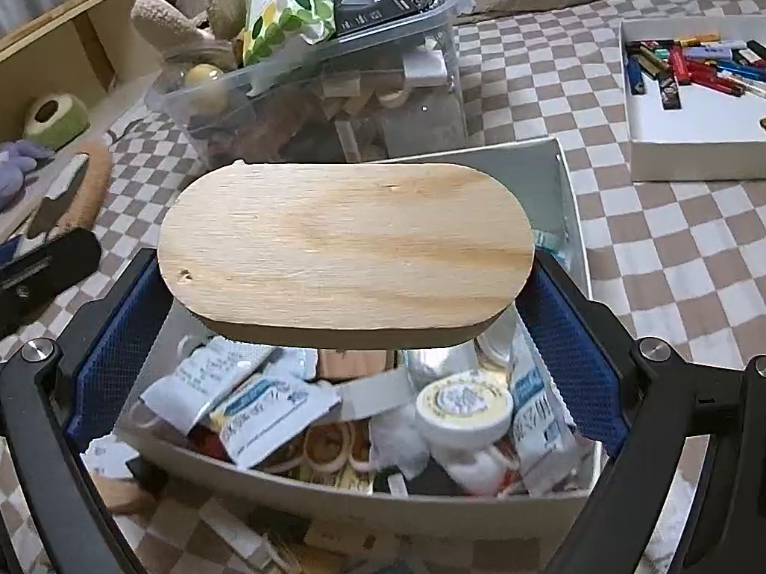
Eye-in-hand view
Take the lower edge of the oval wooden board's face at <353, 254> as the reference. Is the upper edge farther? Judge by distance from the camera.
Yes.
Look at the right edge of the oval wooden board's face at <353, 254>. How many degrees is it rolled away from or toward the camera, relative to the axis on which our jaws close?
Toward by 2°.
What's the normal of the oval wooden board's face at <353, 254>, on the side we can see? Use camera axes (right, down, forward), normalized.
x=0.04, y=-0.36, z=-0.93
